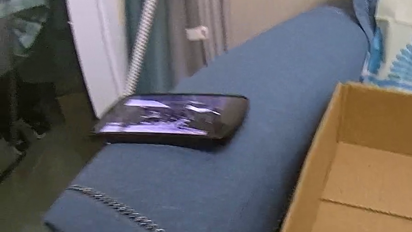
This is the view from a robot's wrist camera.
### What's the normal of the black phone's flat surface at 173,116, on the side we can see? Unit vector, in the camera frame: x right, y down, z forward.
(-0.13, -0.84, -0.53)

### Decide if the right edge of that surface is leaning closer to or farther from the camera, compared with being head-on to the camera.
Closer

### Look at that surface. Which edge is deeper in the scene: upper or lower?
Upper

